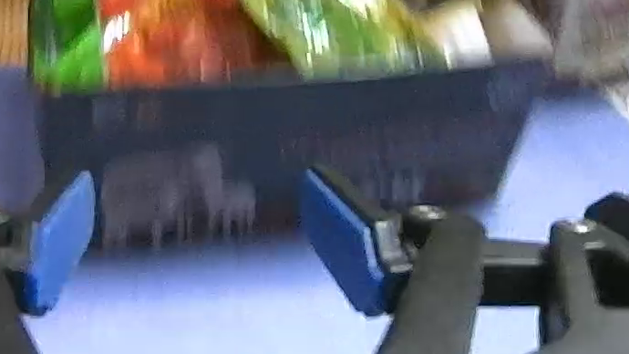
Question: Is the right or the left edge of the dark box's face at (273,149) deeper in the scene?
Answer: Right.

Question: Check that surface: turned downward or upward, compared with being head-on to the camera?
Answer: Down.

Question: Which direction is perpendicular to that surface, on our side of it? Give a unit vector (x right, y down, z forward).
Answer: [0.31, 0.66, -0.68]

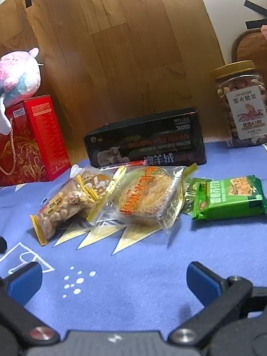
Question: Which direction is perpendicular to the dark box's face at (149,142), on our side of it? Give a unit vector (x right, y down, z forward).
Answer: [-0.27, 0.34, -0.90]

